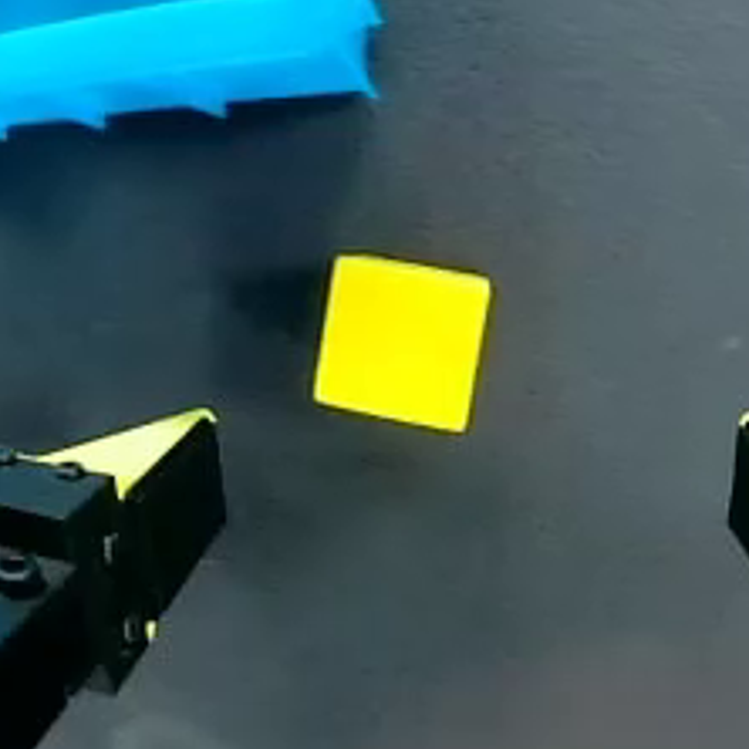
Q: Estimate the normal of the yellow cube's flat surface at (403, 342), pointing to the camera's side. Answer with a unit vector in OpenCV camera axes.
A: [-0.15, 0.16, -0.97]
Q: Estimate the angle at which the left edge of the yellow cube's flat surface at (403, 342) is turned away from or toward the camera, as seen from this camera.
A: 6° away
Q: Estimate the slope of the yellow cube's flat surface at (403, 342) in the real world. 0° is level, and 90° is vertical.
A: 1°
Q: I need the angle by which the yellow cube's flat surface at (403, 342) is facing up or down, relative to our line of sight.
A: 7° down
